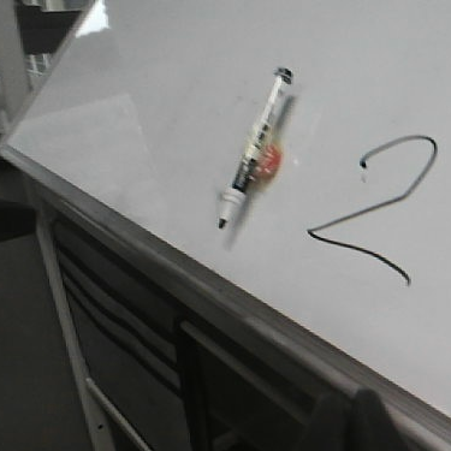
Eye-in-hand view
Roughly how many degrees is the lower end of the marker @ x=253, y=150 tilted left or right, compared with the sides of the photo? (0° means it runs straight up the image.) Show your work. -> Ends: lower x=221, y=228; upper x=286, y=68
Result: left by 22 degrees
